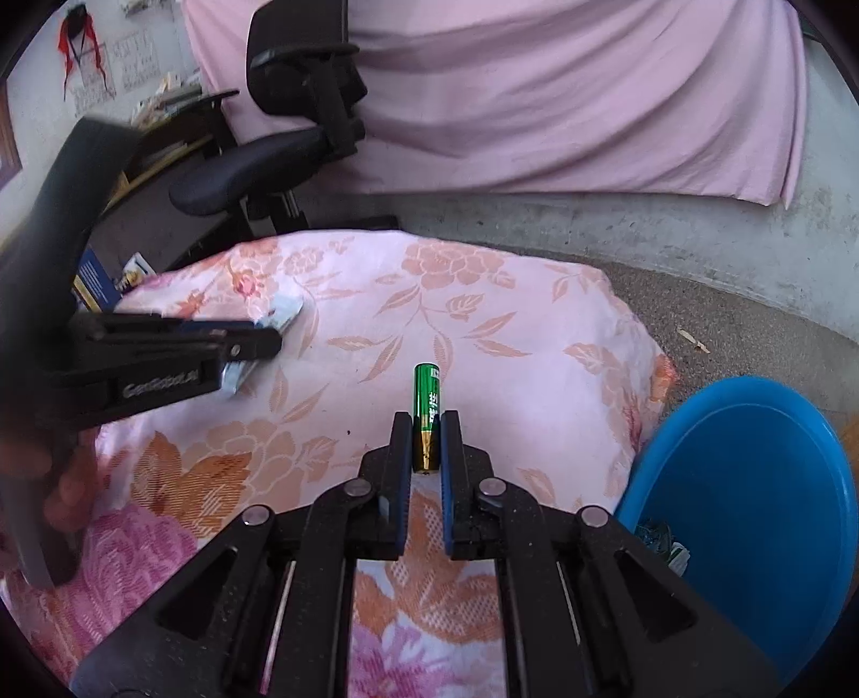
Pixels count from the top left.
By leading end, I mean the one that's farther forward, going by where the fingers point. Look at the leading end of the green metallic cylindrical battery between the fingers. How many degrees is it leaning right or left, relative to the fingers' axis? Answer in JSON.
{"direction": "right", "degrees": 1}
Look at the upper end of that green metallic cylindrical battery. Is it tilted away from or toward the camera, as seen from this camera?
away
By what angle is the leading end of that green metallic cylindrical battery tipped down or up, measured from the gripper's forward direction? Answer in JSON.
{"direction": "up", "degrees": 35}
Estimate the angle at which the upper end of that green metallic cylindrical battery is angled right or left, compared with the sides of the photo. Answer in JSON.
{"direction": "right", "degrees": 1}
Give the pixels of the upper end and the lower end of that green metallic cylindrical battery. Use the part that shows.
(427, 363) and (426, 472)
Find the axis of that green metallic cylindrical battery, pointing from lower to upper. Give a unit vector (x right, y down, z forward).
[0.00, -0.78, 0.63]
